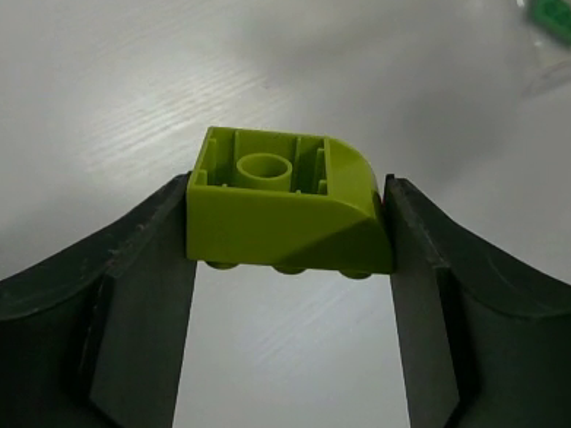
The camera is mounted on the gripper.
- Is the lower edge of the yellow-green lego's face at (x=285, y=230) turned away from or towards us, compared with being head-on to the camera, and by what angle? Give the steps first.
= Normal (right, down, forward): x=-0.03, y=0.53, z=-0.84
Result: 34° away
